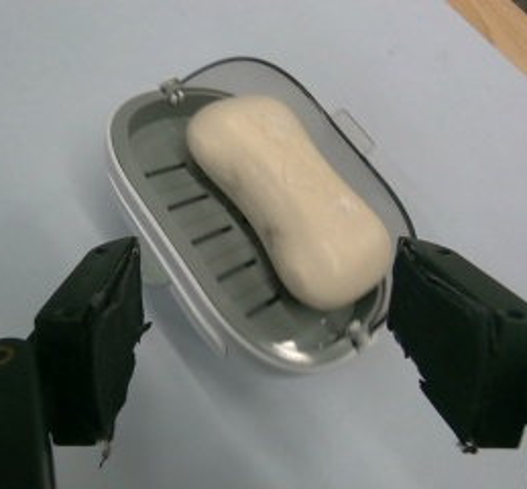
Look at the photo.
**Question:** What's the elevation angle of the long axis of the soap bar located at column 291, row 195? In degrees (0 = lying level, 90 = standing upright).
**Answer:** 1 degree.

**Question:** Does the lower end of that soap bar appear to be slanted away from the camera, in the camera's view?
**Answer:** No.

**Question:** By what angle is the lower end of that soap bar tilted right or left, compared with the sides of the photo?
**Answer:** 36 degrees right.

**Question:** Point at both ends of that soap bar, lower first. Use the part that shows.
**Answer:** column 363, row 294 and column 218, row 95

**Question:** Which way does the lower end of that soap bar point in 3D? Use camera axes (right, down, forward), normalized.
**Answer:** (0.55, 0.81, -0.21)

